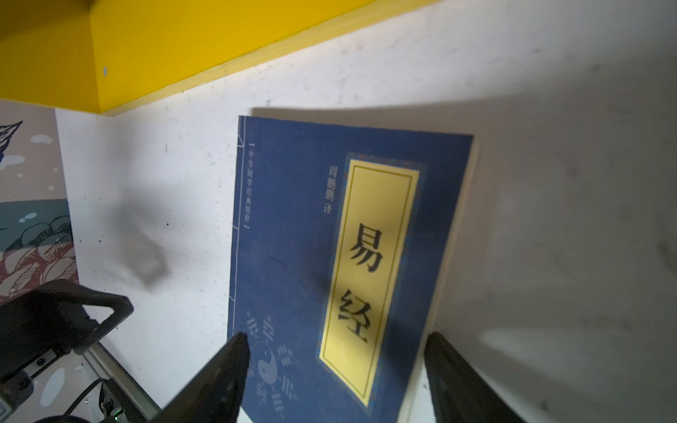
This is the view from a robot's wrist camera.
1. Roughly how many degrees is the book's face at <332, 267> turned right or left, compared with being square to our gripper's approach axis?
37° left
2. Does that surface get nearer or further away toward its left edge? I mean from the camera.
Further away
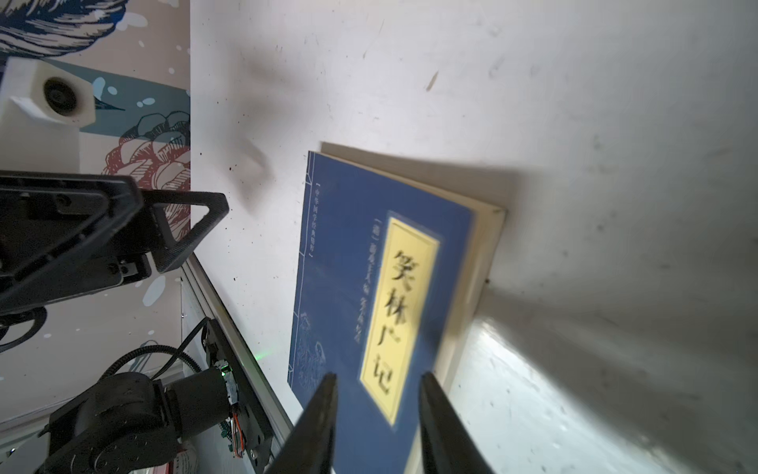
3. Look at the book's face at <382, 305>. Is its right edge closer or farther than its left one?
Closer
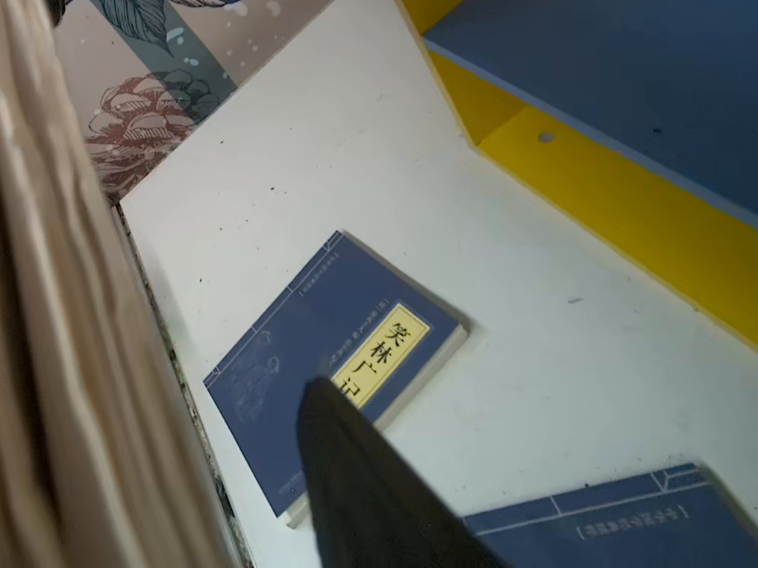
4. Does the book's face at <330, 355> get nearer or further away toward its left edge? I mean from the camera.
Further away
